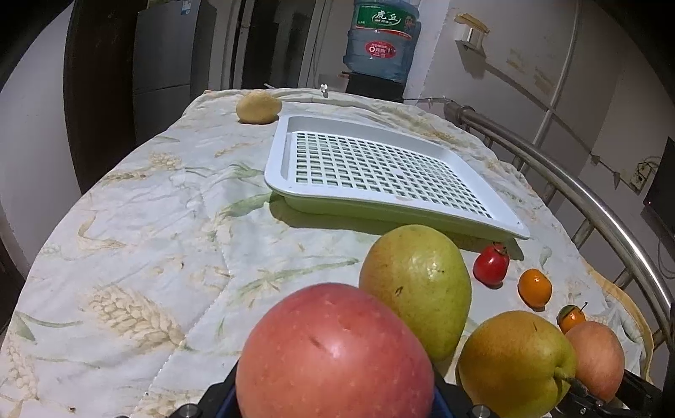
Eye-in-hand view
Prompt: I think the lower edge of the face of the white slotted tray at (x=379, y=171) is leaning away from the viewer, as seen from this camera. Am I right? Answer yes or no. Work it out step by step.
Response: Normal (right, down, forward): (0.21, -0.81, -0.55)
Result: No.

